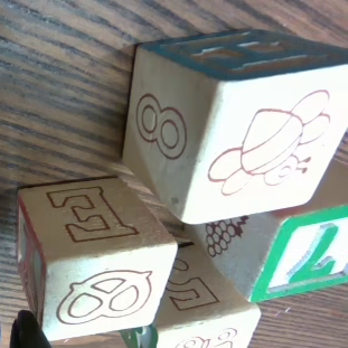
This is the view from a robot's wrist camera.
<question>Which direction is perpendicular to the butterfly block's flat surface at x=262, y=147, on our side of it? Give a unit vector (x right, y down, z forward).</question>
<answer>[0.50, 0.51, -0.70]</answer>
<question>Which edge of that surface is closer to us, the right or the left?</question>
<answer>The left edge.</answer>
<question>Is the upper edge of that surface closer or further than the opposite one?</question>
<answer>Closer.</answer>
